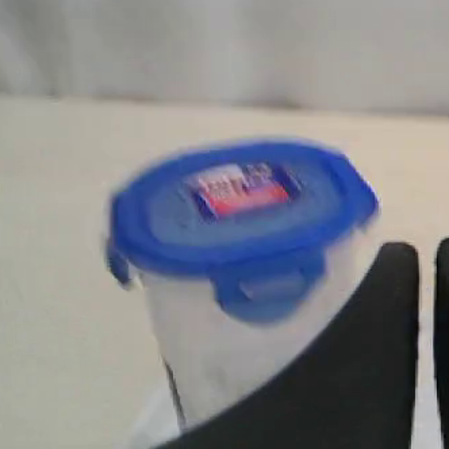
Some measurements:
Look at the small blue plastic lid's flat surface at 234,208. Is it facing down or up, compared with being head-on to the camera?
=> Up.
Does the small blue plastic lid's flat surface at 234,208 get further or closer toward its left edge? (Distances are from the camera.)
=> Further.
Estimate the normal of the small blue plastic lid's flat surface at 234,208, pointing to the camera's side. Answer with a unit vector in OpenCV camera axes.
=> (-0.09, -0.84, -0.54)
